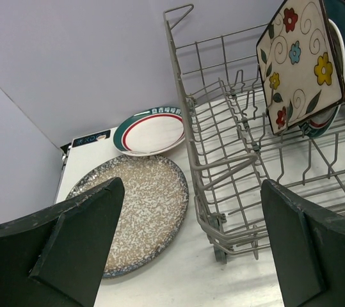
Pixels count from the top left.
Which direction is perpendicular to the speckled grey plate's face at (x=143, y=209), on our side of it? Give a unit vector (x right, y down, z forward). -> [-0.29, -0.65, -0.70]
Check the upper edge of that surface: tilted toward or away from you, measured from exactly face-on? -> away from me
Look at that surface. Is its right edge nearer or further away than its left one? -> nearer
